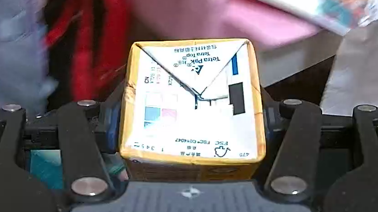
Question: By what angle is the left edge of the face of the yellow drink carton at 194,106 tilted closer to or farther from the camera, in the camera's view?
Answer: farther from the camera by 2 degrees

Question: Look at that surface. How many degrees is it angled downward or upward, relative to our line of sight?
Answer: upward by 24 degrees

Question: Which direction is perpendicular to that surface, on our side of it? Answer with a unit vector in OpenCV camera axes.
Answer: x=-0.04, y=-0.41, z=-0.91

